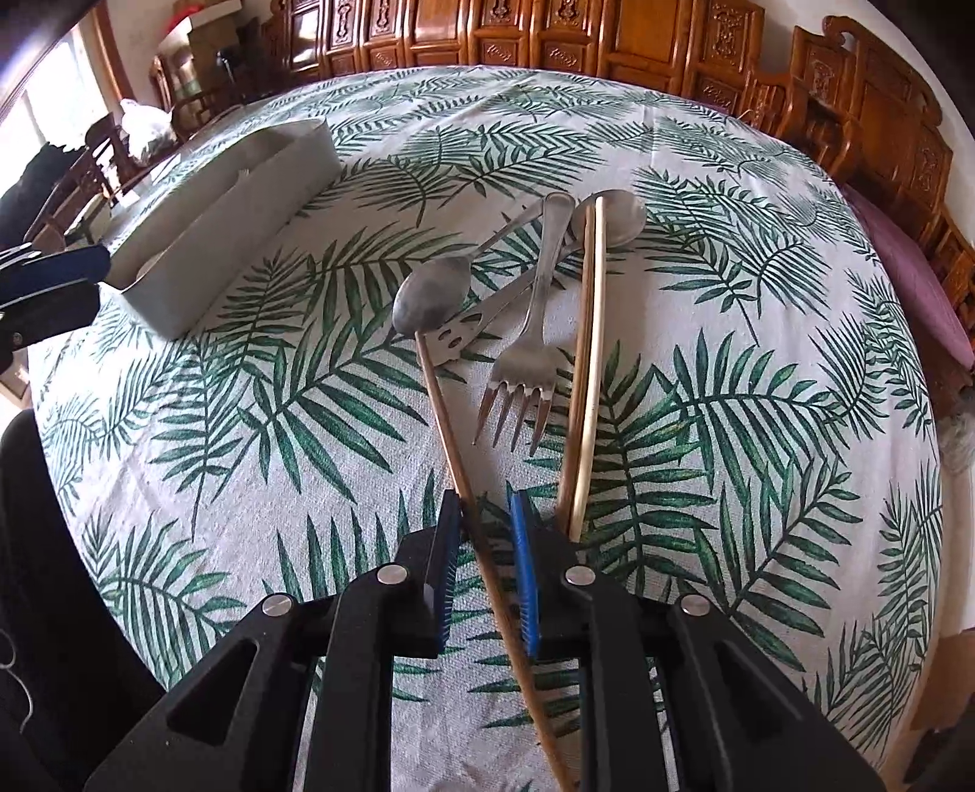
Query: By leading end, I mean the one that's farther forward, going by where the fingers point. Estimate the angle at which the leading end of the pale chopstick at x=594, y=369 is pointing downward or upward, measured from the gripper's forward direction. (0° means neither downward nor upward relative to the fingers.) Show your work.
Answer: Ends: upper x=599, y=197; lower x=574, y=541
Axis, lower to upper (right, down, forward): [0.20, -0.88, 0.43]
Fingers: [-0.01, -0.22, 0.98]
Result: 52 deg upward
